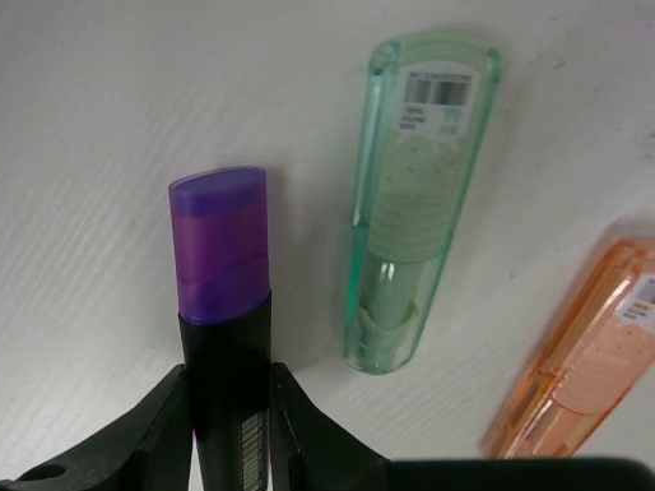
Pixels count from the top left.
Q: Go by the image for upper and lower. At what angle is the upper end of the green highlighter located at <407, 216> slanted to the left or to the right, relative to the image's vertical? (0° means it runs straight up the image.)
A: 11° right
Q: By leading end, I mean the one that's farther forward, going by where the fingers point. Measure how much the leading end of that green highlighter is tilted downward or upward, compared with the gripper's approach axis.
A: 70° up
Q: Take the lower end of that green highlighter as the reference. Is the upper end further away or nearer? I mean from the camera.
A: nearer
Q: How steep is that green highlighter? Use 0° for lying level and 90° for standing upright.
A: 2°
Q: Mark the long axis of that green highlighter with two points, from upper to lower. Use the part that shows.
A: <441, 33> and <377, 375>
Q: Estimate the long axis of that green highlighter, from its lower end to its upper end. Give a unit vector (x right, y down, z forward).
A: x=0.10, y=-0.92, z=-0.38
